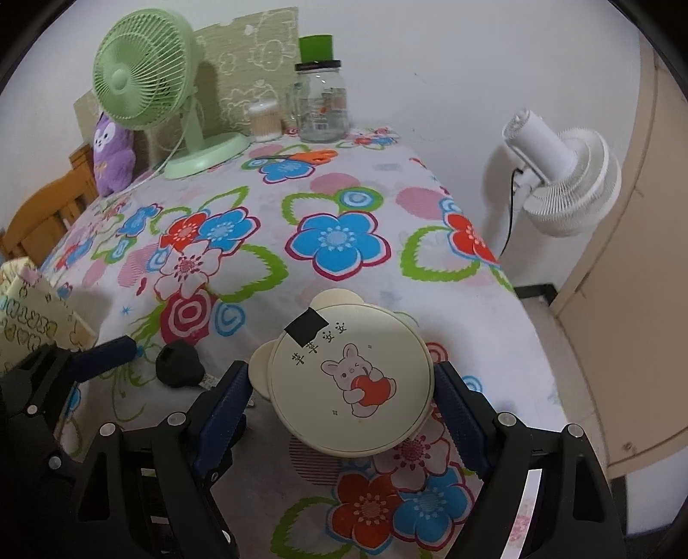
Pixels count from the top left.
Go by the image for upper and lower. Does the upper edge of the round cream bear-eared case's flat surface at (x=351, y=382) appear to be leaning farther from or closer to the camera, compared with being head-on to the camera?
Farther from the camera.
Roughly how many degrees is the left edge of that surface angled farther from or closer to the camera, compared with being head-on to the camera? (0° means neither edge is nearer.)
3 degrees closer to the camera.
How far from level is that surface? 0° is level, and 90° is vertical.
4 degrees.
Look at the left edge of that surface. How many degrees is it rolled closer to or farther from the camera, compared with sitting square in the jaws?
0 degrees.
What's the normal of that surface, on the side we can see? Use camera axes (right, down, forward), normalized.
x=0.02, y=-0.65, z=-0.76
